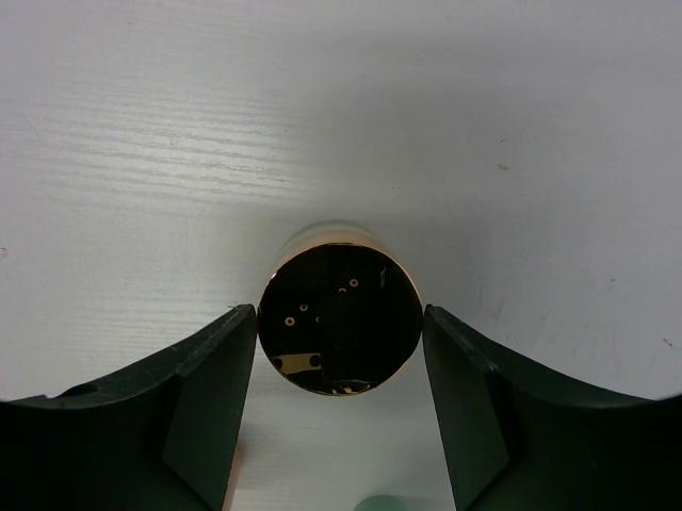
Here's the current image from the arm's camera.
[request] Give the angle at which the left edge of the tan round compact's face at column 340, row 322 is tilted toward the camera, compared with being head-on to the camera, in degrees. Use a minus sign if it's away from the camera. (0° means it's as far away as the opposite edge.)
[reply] 1
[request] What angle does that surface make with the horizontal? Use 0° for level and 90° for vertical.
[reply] 6°
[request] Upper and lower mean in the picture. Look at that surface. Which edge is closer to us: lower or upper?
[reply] upper
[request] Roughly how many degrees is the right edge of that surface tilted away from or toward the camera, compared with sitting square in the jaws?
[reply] 1° away
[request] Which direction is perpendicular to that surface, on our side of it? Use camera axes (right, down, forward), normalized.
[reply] x=0.01, y=0.14, z=-0.99
